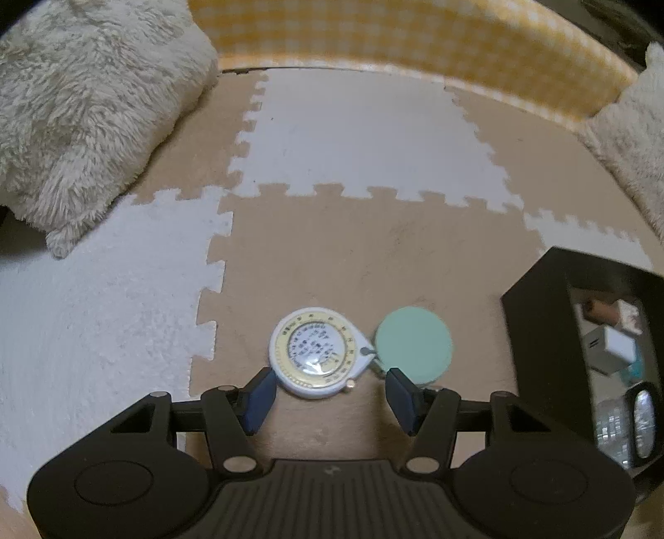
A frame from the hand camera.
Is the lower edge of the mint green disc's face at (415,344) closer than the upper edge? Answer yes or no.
yes
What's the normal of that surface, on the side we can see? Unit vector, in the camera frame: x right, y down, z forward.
x=0.04, y=-0.54, z=-0.84
